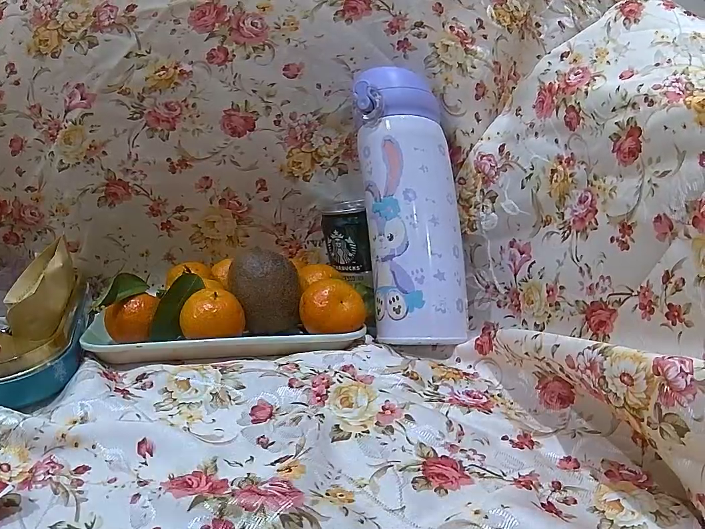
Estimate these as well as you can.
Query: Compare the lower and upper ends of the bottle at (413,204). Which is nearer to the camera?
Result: lower
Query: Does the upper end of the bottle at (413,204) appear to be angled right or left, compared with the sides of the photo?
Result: left
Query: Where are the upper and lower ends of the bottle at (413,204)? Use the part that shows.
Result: (384,66) and (427,345)
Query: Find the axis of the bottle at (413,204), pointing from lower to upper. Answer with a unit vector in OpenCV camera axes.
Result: (-0.08, -0.99, 0.11)
